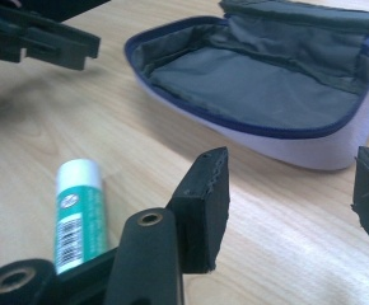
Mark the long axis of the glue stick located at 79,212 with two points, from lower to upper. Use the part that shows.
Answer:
79,268 and 79,159
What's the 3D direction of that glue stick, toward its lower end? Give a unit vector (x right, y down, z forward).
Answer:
[0.23, 0.65, -0.73]
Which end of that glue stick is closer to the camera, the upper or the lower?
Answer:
The lower end.
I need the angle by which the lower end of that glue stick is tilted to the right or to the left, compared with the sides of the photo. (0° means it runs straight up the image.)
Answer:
0°.
